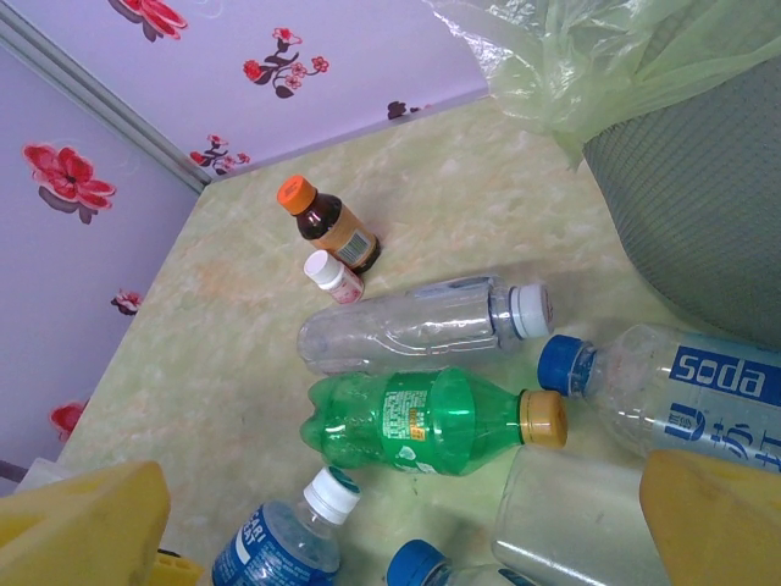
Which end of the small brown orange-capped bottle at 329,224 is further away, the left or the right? Right
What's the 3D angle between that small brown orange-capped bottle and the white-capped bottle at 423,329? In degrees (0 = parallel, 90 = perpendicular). 78°
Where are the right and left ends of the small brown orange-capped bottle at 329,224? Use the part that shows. 374,262 and 282,185
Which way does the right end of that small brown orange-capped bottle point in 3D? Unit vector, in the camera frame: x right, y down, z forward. [0.65, 0.53, 0.54]
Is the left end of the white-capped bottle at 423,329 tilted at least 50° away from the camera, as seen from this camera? No
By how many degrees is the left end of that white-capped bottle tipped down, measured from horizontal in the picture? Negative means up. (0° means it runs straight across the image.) 9
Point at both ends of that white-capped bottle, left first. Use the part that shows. 298,349 and 552,309
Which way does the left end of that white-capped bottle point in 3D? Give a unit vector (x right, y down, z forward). [-0.86, 0.18, 0.49]
